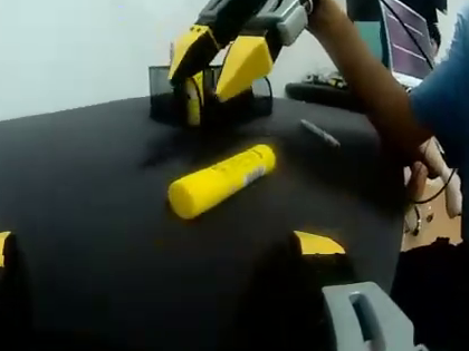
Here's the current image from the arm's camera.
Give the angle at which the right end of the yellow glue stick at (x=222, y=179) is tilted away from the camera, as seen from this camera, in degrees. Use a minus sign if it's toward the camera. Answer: 46
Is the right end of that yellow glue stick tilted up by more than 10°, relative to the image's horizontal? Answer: Yes.
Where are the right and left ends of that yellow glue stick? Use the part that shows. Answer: (x=272, y=150) and (x=171, y=206)
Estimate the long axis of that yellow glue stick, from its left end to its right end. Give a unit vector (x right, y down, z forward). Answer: [0.61, -0.34, 0.72]
